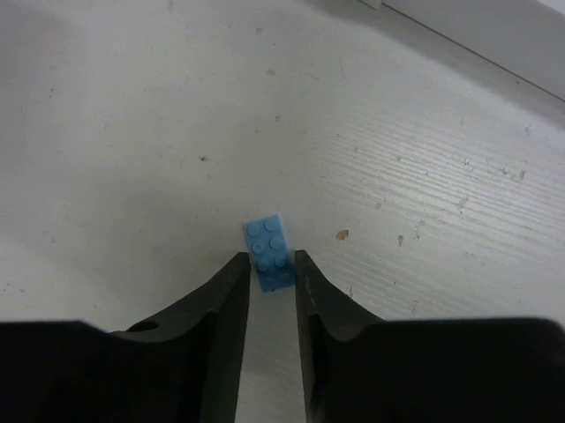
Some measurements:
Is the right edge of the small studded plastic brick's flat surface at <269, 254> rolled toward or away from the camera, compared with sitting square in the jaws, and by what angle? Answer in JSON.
{"direction": "toward", "degrees": 5}
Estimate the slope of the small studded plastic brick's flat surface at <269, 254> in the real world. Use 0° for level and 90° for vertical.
0 degrees
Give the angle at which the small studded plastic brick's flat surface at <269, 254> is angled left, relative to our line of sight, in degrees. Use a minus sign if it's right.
8
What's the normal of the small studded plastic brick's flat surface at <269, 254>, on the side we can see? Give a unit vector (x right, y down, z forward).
[-0.10, -0.01, -0.99]
